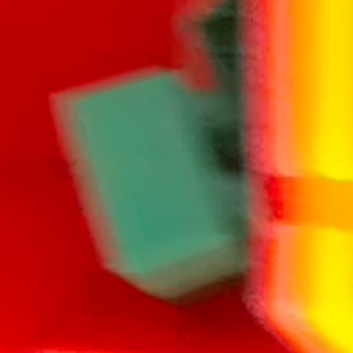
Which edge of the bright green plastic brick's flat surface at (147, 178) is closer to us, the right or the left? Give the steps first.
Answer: Normal (right, down, forward): [-0.54, 0.06, -0.84]
Result: Right.
